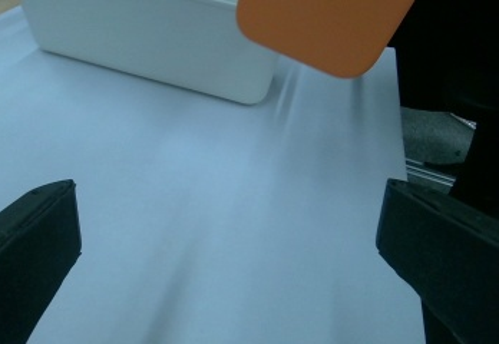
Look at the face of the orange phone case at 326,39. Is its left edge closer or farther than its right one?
farther

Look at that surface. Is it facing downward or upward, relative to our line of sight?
downward

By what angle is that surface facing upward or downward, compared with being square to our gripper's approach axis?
20 degrees downward

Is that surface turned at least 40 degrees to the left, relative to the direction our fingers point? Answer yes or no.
no

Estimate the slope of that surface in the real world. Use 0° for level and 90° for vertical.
83 degrees

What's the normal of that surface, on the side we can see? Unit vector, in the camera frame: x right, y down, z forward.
(-0.37, 0.53, -0.76)

